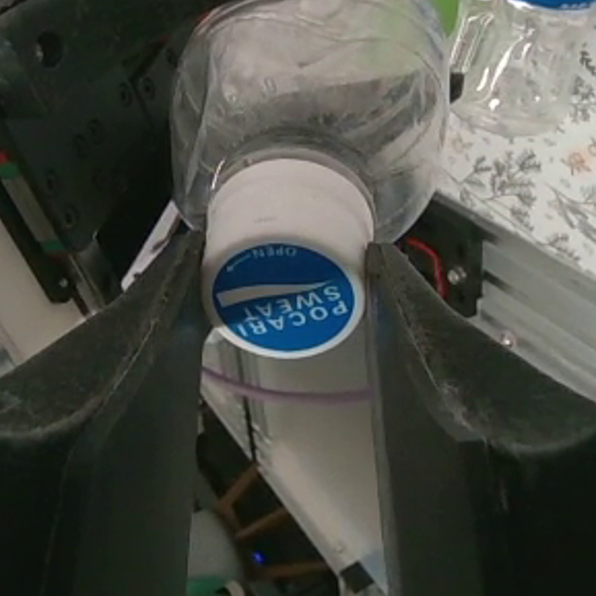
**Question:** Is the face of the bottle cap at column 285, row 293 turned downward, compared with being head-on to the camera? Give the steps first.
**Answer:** Normal (right, down, forward): x=-0.04, y=0.59, z=-0.81
Result: Yep

